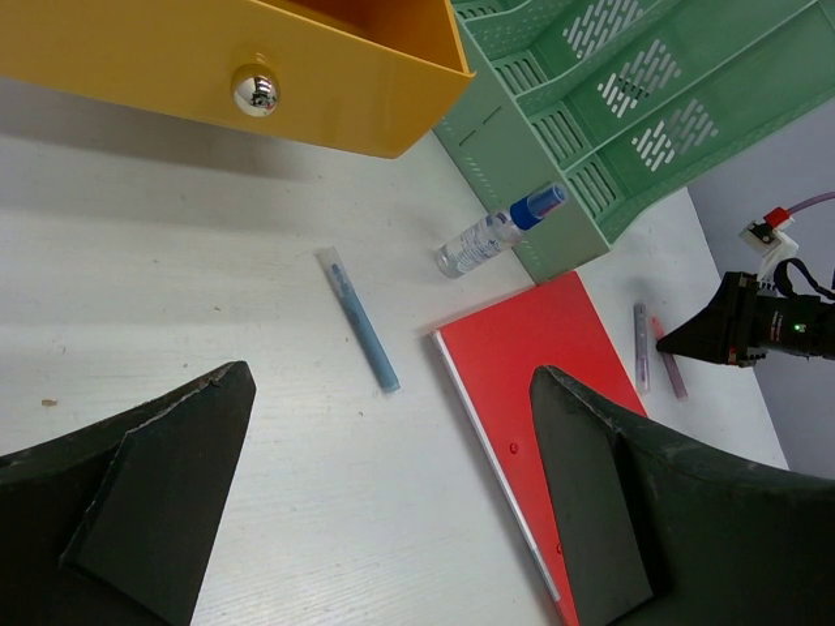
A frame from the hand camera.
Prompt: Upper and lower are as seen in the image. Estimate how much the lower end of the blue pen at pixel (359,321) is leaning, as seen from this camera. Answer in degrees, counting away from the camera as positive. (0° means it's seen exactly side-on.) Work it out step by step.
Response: Ends: lower (393,391); upper (324,249)
Axis, upper to lower (right, down, forward): (0.44, 0.89, -0.09)
Result: -8

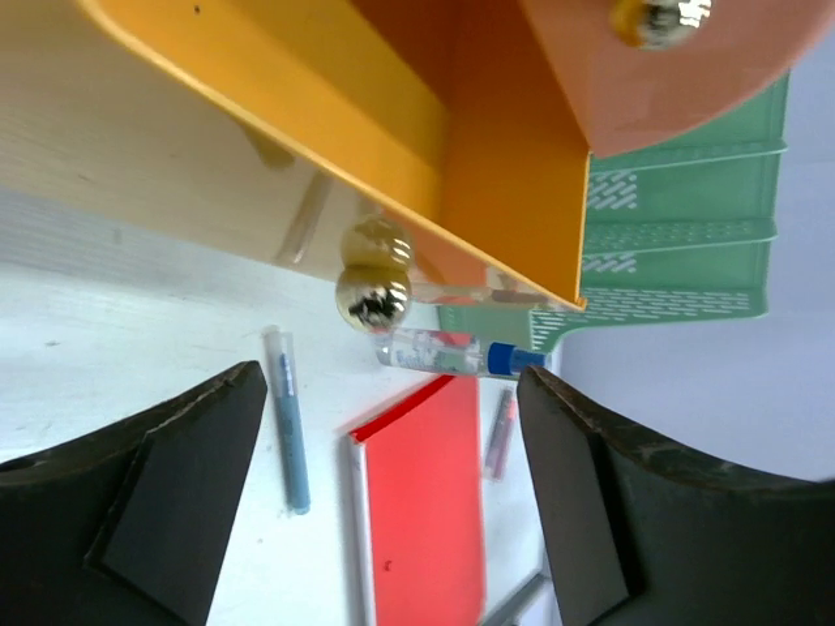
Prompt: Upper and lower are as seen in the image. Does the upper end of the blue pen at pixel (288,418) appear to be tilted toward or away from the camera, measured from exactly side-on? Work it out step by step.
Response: Ends: upper (275,326); lower (301,514)
Axis, lower to upper (right, down, forward): (-0.09, -0.98, -0.16)
Result: Toward the camera

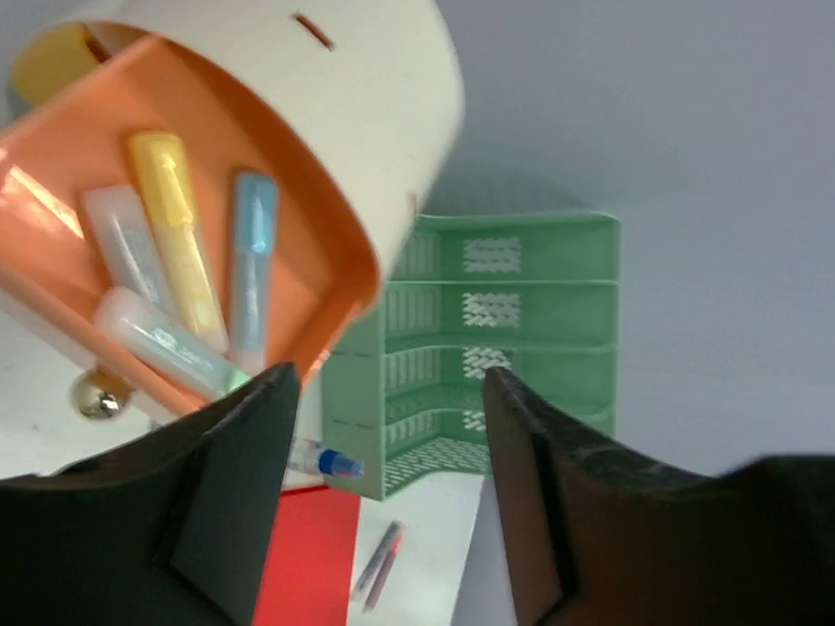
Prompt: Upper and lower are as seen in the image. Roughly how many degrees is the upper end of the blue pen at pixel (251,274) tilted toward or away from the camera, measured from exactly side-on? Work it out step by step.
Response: Ends: upper (259,173); lower (244,374)
Axis, lower to upper (right, down, forward): (0.09, -0.99, -0.04)
Result: 0 degrees

